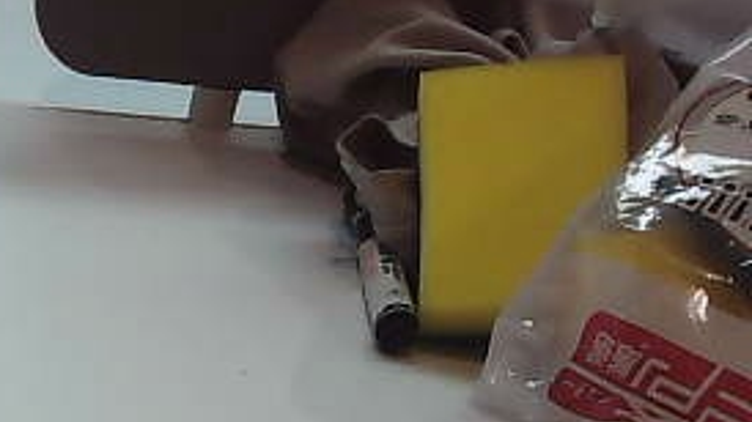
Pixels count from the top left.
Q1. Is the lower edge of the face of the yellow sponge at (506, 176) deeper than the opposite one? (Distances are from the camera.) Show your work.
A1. Normal (right, down, forward): (0.02, -0.48, -0.88)
Result: no

